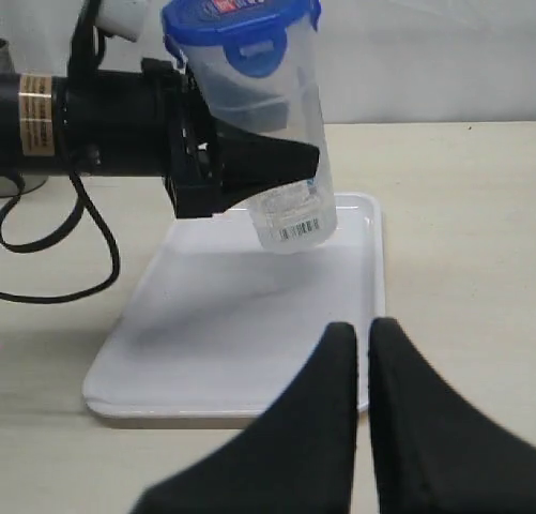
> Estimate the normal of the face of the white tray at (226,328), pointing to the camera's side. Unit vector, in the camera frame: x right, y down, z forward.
x=-0.11, y=-0.79, z=-0.60
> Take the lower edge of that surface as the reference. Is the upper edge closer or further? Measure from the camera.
Further
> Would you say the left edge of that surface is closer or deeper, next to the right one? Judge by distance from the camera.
Deeper
